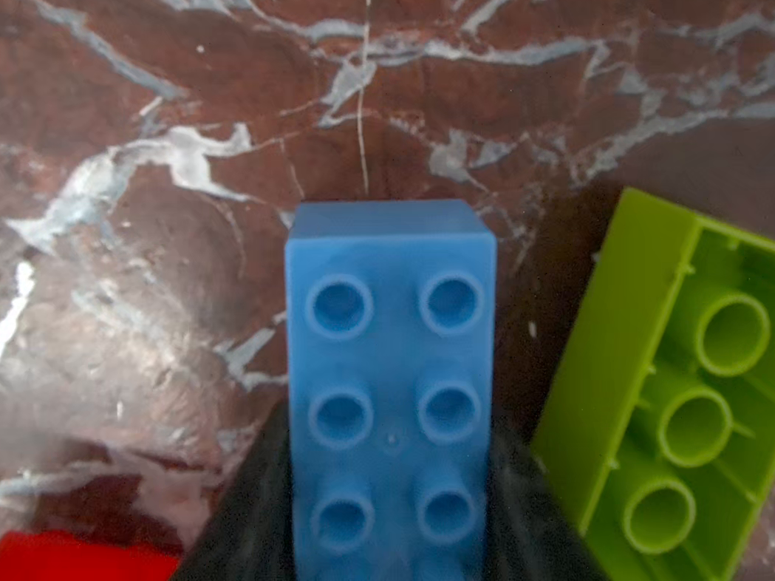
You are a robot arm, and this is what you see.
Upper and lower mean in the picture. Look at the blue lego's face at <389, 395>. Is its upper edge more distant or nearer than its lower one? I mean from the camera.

nearer

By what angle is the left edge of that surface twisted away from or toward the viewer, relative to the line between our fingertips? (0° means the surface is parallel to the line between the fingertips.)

toward by 2°

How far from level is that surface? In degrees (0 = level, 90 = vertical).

7°

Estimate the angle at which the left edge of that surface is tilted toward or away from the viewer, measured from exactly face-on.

toward by 4°

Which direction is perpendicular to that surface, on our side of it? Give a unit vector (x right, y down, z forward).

x=0.05, y=0.33, z=-0.94

